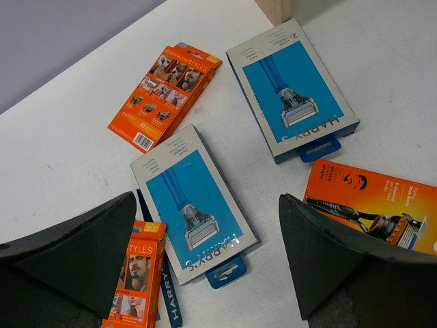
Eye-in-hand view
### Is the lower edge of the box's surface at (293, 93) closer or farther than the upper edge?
Closer

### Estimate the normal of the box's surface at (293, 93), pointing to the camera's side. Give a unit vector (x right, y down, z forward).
(-0.27, -0.30, -0.92)

